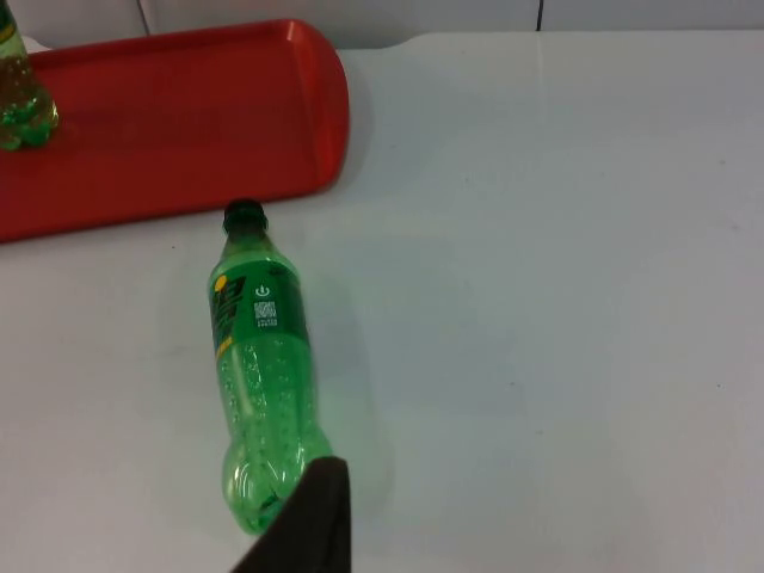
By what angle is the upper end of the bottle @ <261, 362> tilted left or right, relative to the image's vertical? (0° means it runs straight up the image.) left by 6 deg
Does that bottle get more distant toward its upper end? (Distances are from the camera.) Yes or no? yes
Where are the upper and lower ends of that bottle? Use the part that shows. <244, 199> and <278, 530>
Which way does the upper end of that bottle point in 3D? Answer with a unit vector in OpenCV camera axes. [-0.18, -0.78, 0.60]
